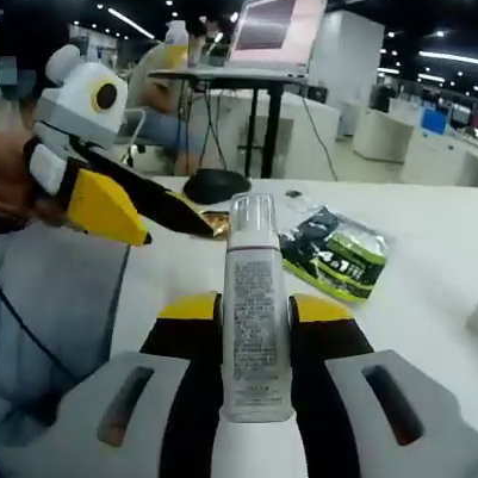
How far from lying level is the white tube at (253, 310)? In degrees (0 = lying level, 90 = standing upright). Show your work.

Ends: upper (251, 194); lower (257, 422)
Axis, lower to upper (right, down, forward): (0.02, -0.81, 0.59)
Up: (0.09, -0.79, -0.61)
Result: 16 degrees

